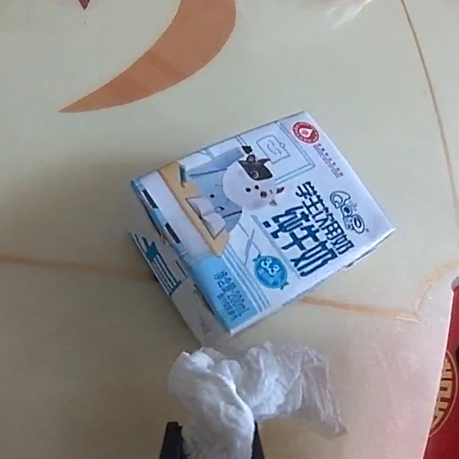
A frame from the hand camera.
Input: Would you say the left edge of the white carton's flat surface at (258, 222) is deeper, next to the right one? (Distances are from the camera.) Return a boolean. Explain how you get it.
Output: Normal (right, down, forward): [0.24, -0.42, -0.88]
Result: False
